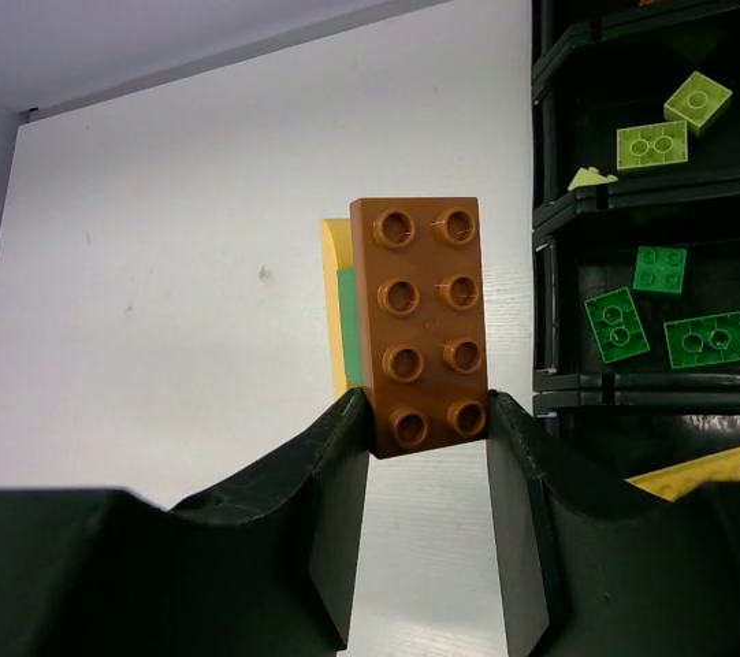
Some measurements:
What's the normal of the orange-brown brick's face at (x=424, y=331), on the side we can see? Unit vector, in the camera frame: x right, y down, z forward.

(0.12, 0.08, -0.99)

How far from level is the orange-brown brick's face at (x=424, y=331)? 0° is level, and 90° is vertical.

40°

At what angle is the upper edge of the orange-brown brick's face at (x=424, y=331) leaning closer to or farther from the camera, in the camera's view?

closer to the camera by 5°

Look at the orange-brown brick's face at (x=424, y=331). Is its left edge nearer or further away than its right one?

nearer

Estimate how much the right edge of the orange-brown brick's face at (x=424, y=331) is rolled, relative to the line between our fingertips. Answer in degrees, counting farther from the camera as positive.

14

